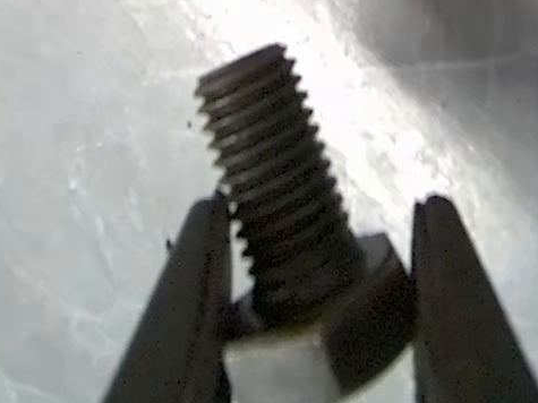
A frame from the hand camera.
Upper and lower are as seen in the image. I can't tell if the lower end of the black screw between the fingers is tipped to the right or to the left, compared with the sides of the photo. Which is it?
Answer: Right
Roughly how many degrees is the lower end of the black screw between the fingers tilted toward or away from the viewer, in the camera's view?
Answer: Toward by 3°
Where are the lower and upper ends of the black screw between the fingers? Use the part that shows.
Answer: <318, 311> and <241, 57>
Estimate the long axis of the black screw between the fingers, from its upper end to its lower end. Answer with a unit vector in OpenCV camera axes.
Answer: [0.35, 0.94, -0.04]
